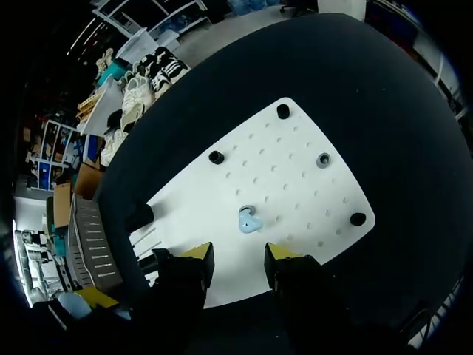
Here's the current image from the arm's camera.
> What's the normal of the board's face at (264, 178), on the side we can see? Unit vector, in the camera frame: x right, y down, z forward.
[-0.34, -0.16, -0.92]
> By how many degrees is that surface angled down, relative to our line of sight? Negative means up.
-9
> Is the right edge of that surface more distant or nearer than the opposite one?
Nearer
